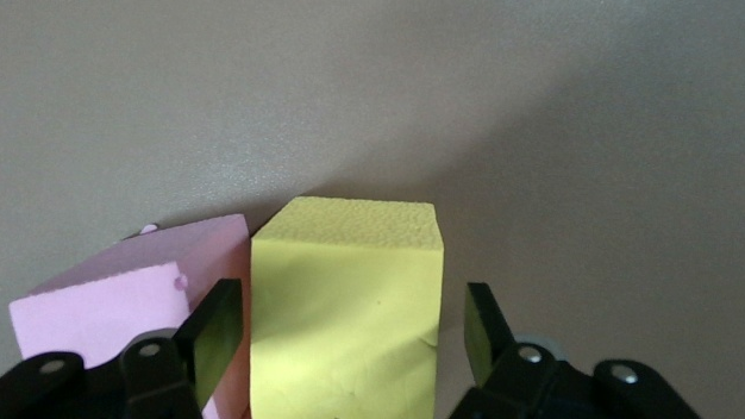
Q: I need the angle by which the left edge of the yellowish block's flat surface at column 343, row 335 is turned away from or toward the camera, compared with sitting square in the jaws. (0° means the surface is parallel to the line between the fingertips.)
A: Away from the camera by 3°.
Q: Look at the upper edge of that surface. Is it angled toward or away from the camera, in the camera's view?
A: Toward the camera.
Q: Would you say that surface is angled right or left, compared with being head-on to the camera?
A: Left.
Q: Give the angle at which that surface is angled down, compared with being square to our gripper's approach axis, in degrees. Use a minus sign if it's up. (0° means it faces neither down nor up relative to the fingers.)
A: 1
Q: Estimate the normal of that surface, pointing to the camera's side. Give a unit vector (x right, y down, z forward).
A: (-0.07, 0.25, -0.97)
